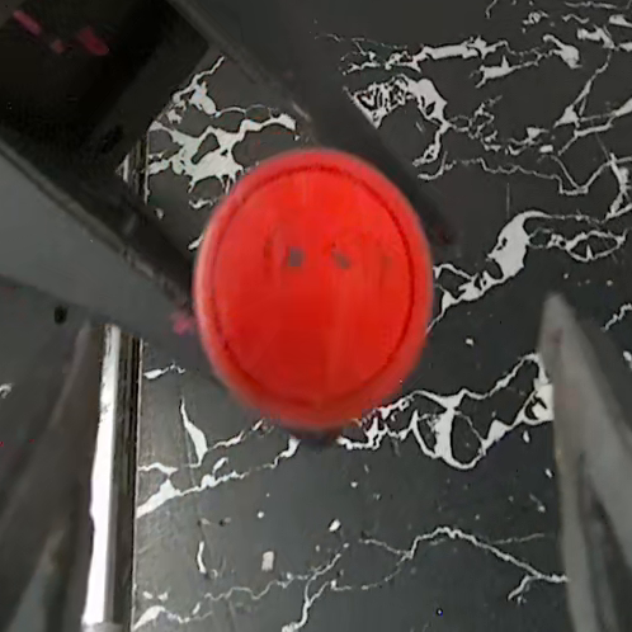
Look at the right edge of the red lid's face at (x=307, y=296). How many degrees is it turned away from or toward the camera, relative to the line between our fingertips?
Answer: Toward by 4 degrees.
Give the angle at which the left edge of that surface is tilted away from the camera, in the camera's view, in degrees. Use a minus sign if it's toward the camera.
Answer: 5
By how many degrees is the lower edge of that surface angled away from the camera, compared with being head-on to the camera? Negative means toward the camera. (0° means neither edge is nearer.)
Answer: 3
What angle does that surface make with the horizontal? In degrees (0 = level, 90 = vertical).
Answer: 21 degrees.
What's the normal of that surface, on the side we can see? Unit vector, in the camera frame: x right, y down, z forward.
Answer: (-0.09, 0.08, -0.99)
